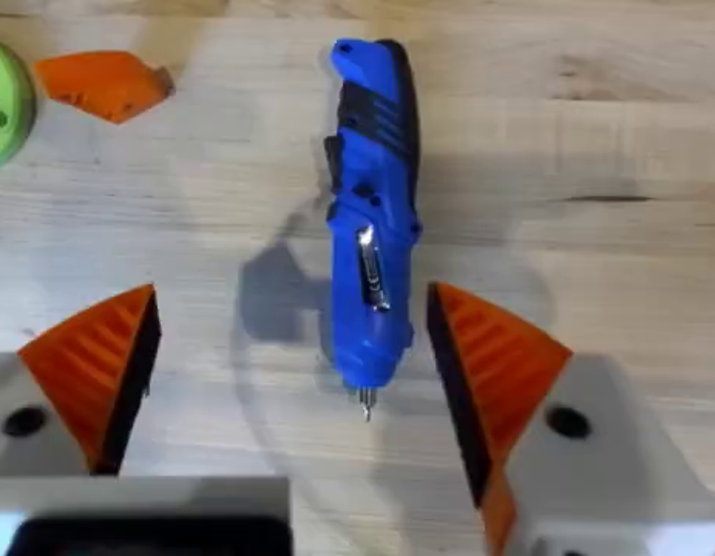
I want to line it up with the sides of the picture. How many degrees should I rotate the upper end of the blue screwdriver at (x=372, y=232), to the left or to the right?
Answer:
turn it left by 2°
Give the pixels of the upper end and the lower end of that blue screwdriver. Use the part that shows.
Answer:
(x=379, y=37) and (x=365, y=419)
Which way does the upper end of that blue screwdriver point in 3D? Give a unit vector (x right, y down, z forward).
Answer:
(0.03, -1.00, -0.05)
